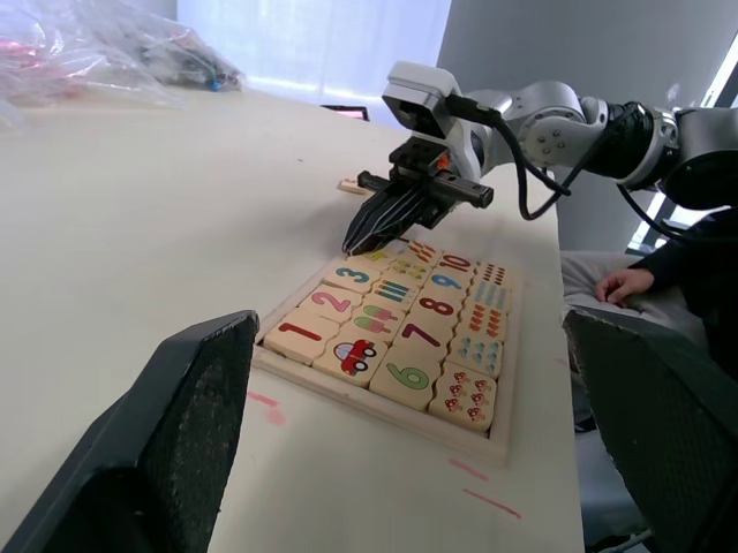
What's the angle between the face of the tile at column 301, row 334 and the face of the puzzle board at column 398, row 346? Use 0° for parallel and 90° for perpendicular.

2 deg

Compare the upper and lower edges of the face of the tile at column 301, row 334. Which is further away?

the upper edge

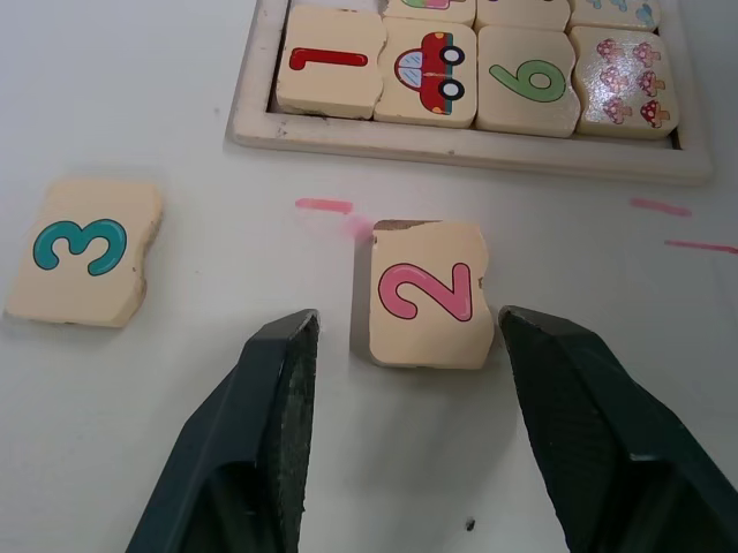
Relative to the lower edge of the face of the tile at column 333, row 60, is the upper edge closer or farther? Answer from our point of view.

farther

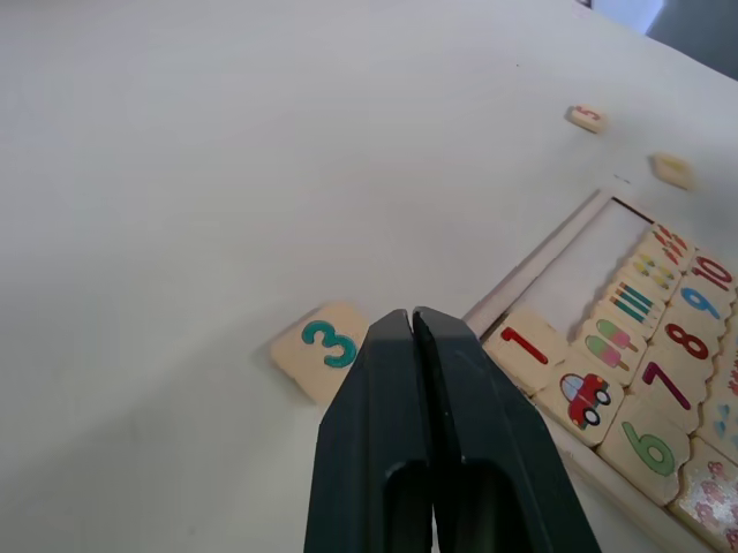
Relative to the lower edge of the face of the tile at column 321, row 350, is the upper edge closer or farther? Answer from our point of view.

farther

